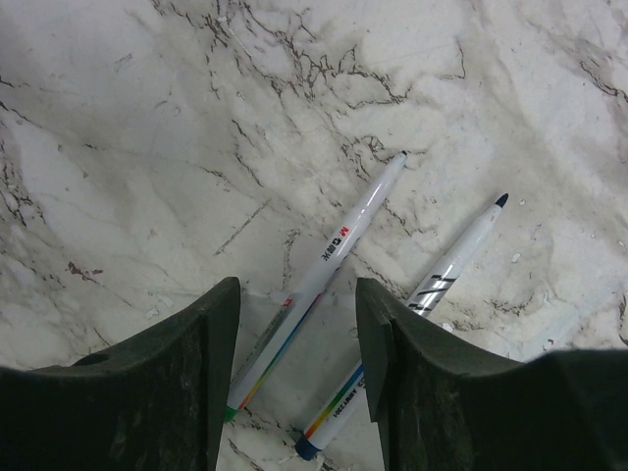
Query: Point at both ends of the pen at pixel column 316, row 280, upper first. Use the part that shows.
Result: column 404, row 152 and column 220, row 418
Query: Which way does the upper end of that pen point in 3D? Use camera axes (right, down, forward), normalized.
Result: [0.57, -0.82, 0.02]
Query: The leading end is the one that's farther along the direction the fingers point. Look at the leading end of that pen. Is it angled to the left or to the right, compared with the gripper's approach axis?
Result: right
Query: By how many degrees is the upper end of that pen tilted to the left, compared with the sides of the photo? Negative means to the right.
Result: -35
